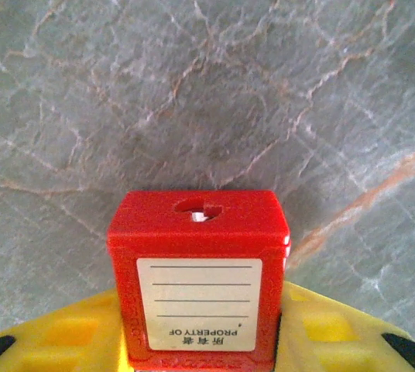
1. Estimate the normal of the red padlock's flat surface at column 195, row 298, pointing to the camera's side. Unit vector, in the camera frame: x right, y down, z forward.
[-0.02, 0.36, -0.93]
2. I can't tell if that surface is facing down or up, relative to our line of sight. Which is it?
Down
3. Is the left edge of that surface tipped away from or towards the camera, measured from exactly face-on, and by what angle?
4 deg away
